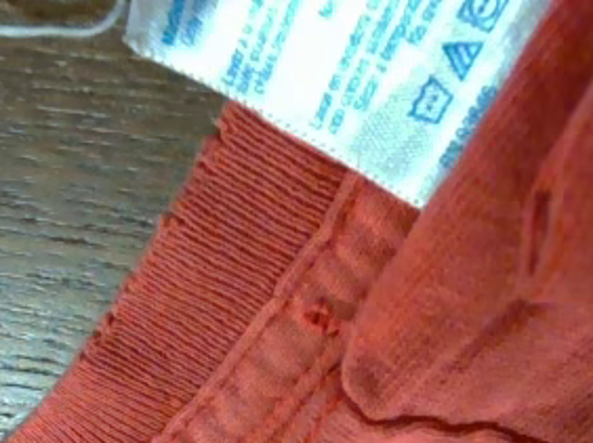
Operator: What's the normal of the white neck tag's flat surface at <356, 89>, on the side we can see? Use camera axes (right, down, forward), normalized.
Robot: x=-0.30, y=0.32, z=-0.90
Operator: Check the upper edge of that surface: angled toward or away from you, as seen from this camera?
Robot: toward me
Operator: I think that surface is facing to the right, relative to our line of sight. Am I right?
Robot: no
